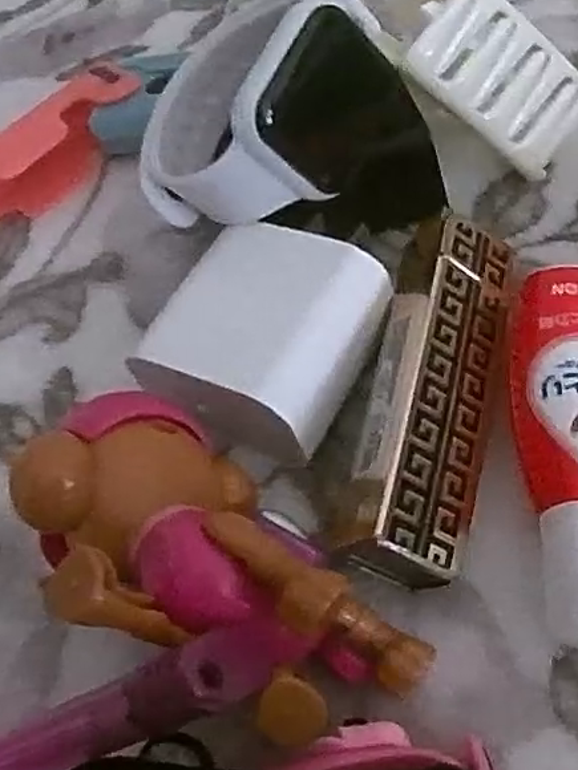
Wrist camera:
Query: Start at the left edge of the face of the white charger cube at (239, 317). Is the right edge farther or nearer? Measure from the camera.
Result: Nearer.
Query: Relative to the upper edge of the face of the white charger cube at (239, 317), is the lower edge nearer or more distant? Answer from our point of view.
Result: Nearer.
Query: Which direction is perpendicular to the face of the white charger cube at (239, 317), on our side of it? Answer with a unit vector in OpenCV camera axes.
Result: [-0.22, -0.54, -0.81]
